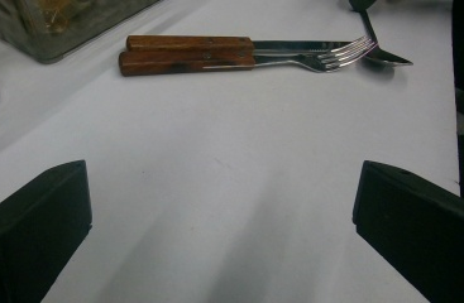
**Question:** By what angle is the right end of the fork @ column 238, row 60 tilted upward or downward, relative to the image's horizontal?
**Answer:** 1 degree upward

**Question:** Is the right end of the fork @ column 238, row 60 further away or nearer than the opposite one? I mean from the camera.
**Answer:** further away

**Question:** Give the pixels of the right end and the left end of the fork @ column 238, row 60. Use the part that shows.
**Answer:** column 373, row 59 and column 119, row 62

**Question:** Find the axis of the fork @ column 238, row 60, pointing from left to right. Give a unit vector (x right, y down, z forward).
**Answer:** x=0.91, y=-0.11, z=0.41

